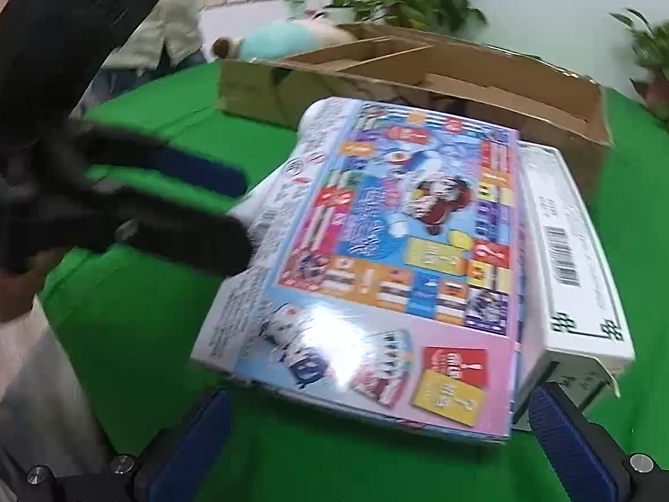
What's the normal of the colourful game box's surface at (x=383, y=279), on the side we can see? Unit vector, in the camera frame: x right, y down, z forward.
x=-0.08, y=-0.60, z=-0.80
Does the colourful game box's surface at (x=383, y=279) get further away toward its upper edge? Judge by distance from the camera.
Yes.
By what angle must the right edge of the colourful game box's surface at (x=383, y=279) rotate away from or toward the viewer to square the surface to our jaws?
Turn it 1° toward the viewer.
